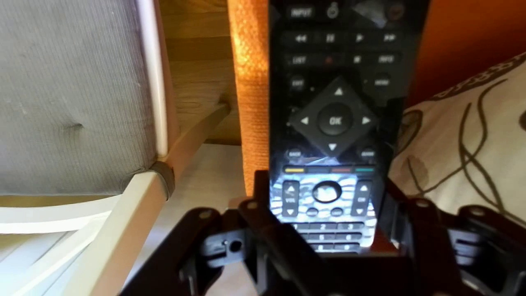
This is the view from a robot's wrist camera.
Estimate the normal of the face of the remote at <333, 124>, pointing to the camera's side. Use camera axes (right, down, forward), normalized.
x=0.00, y=0.48, z=-0.88
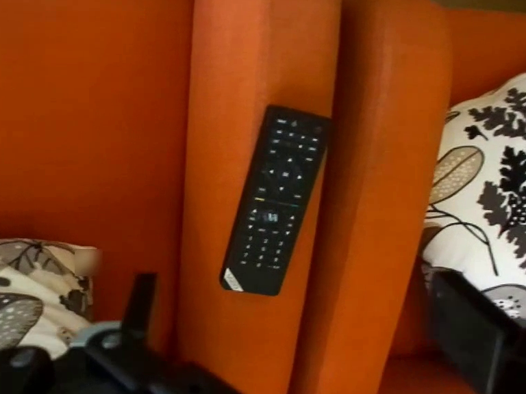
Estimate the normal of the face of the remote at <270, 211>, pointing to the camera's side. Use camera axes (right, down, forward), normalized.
x=0.31, y=0.28, z=-0.91
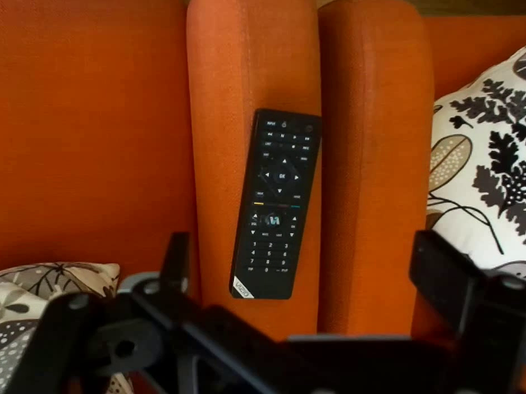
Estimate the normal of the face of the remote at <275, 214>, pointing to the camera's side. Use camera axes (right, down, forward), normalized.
x=0.29, y=0.23, z=-0.93
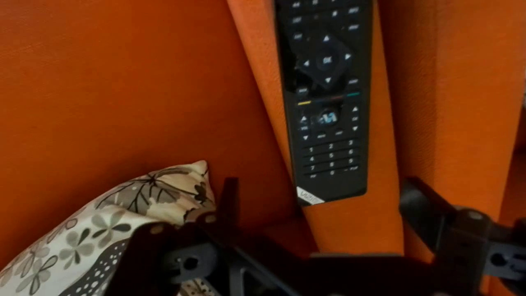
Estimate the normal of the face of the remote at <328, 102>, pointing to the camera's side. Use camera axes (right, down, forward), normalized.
x=0.13, y=0.46, z=-0.88
